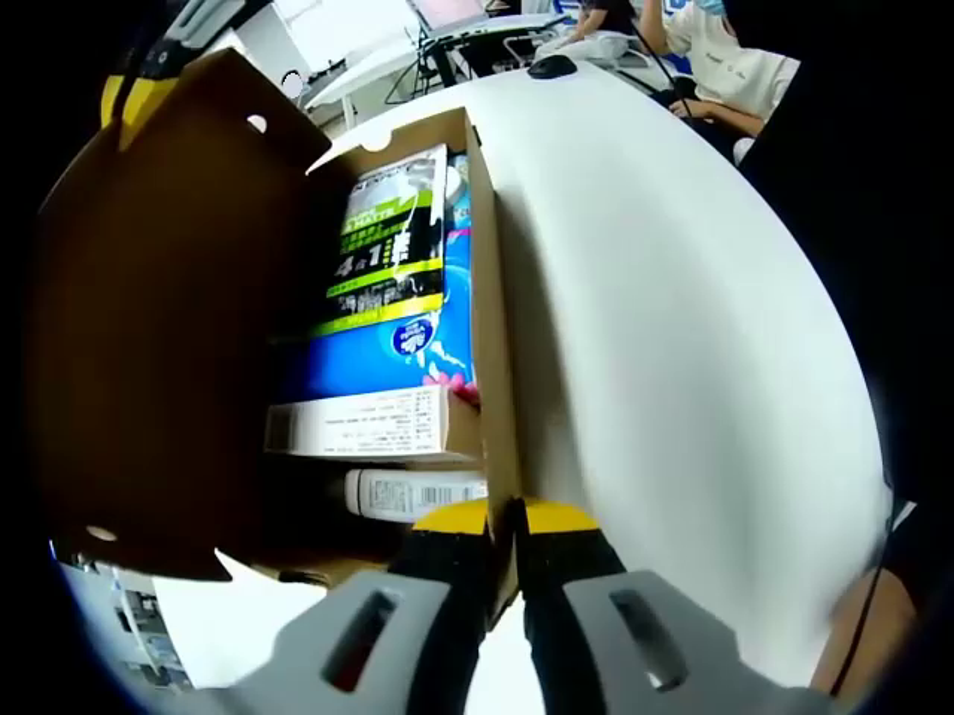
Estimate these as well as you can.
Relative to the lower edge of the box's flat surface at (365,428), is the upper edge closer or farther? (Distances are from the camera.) Farther.
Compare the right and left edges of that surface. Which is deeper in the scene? Left.
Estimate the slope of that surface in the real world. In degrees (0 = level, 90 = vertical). 1 deg.
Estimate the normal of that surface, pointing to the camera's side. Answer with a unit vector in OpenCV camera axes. [-0.28, -0.39, -0.88]
